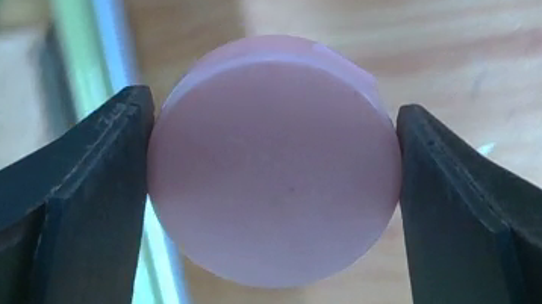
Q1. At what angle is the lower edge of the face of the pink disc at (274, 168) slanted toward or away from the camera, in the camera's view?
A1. away by 25°

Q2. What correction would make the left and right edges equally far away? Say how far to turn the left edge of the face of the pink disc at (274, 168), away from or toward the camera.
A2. turn it toward the camera by 1°

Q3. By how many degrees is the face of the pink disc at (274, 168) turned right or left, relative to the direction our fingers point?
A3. 0°

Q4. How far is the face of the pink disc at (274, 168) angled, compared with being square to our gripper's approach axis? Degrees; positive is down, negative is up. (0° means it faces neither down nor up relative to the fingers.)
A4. -37

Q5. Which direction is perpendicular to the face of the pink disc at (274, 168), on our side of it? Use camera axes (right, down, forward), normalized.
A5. (-0.03, 0.39, -0.92)

